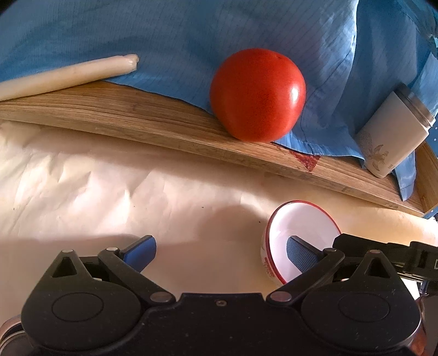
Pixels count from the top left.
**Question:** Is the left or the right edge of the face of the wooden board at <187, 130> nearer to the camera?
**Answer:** Left.

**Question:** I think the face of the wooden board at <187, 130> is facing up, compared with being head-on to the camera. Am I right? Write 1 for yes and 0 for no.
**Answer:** 1

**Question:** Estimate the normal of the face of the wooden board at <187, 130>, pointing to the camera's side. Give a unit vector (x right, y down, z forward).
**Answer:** x=0.26, y=-0.50, z=-0.82

